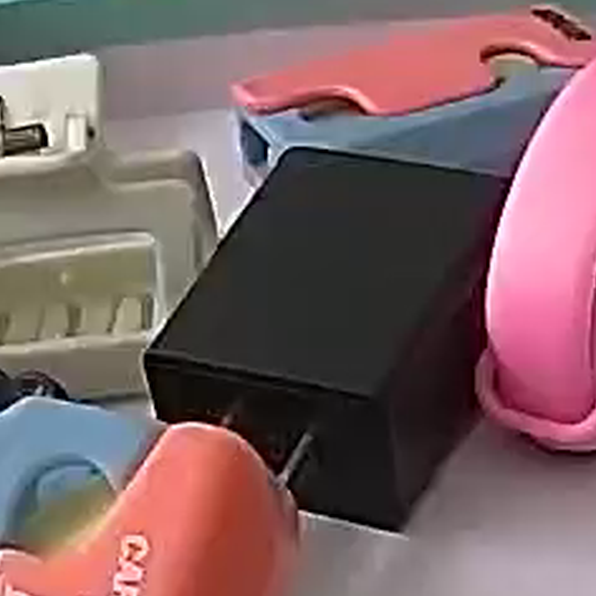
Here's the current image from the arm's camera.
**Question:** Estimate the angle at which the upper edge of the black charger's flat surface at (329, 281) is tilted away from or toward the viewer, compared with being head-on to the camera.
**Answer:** 50 deg away

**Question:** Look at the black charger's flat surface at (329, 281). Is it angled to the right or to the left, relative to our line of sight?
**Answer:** Left

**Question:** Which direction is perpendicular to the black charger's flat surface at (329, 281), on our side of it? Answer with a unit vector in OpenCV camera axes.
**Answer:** [-0.19, -0.75, -0.64]

